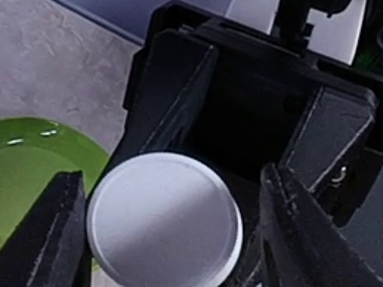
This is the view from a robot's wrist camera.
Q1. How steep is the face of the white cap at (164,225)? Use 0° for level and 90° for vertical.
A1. 43°

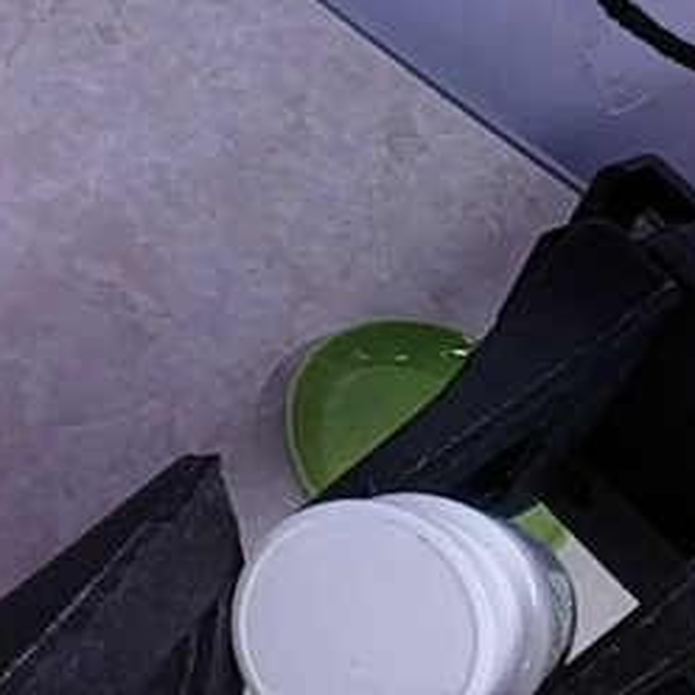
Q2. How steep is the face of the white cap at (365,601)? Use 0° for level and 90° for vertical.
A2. 47°

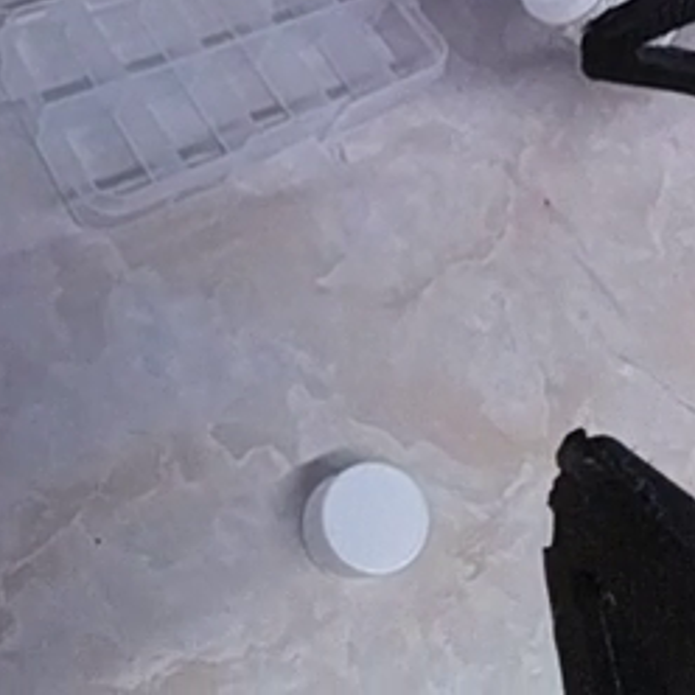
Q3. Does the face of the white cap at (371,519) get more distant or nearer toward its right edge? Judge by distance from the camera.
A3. More distant

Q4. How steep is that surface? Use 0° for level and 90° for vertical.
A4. 1°

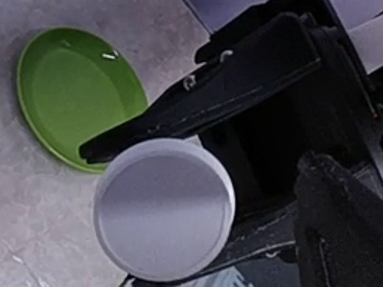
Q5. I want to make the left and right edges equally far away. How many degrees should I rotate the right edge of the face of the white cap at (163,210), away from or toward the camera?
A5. Turn it away from the camera by 4°

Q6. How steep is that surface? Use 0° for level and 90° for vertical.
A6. 54°

